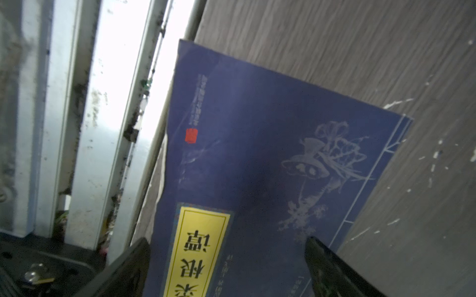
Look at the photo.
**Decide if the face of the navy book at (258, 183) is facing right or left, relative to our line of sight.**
Right

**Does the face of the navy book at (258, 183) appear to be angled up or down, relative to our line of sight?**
Down

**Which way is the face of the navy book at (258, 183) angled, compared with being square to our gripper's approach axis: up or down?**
Up

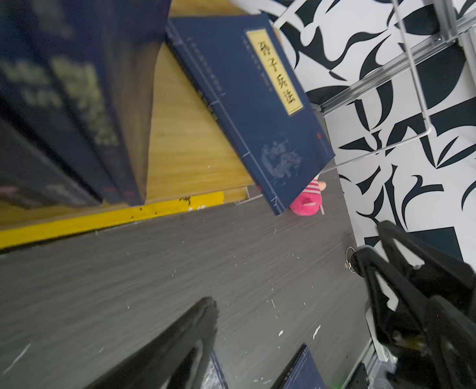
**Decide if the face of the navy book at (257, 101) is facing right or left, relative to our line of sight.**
Right

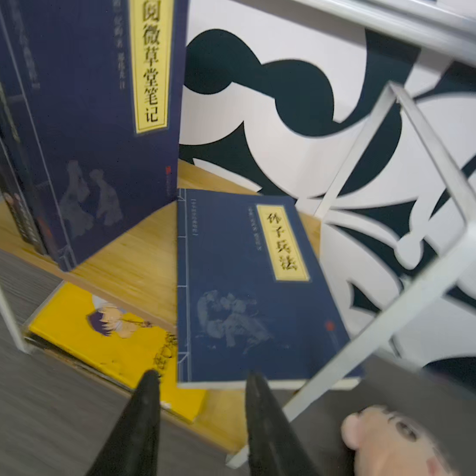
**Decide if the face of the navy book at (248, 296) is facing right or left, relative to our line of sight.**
Right

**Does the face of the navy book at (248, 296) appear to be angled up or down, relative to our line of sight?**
Up

